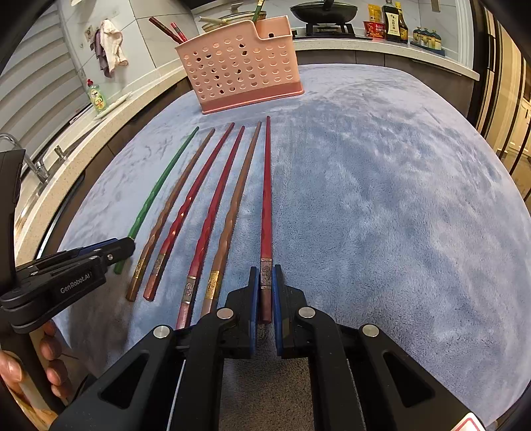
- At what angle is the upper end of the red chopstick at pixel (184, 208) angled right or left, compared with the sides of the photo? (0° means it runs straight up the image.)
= Right by 26 deg.
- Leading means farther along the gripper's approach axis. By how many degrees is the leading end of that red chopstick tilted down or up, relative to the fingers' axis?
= Up by 41 deg.
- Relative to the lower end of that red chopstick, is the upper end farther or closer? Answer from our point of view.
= Farther.
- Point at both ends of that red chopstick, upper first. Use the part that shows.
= (233, 122) and (147, 300)
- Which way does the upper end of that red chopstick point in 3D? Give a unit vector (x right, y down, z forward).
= [0.19, -0.80, 0.57]
